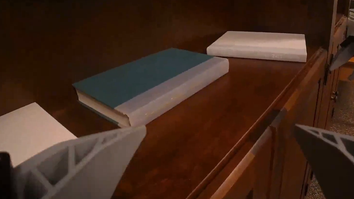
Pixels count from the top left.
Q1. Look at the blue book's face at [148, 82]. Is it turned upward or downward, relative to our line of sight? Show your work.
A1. Normal (right, down, forward): x=-0.09, y=-0.87, z=-0.49
Result: Upward.

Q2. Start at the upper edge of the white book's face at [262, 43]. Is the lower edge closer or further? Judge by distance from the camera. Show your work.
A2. Normal (right, down, forward): x=-0.11, y=-0.86, z=-0.49
Result: Closer.

